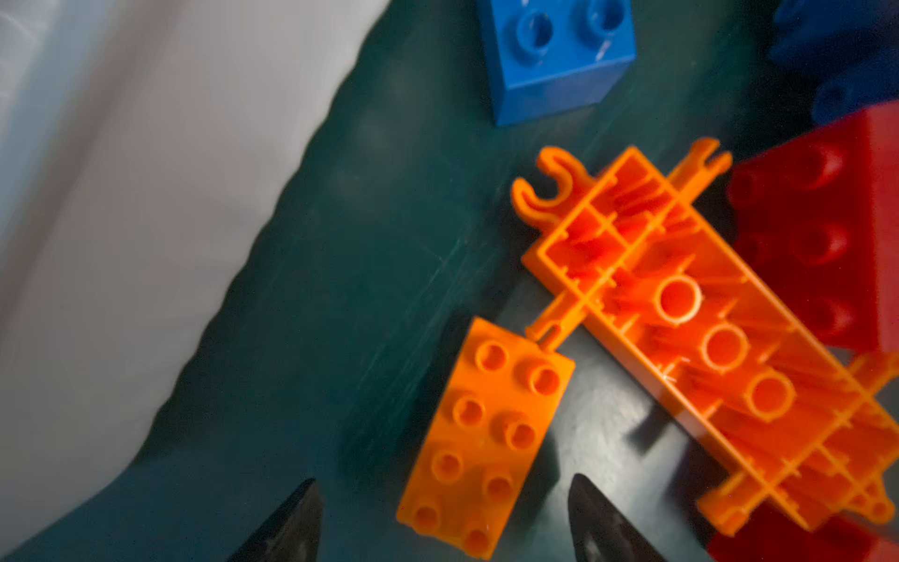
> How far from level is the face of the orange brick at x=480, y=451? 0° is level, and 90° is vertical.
3°
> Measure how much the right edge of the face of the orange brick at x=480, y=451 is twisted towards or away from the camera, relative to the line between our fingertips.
Towards by 5°
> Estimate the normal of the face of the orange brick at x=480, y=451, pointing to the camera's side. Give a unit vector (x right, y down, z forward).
[-0.06, -0.02, -1.00]
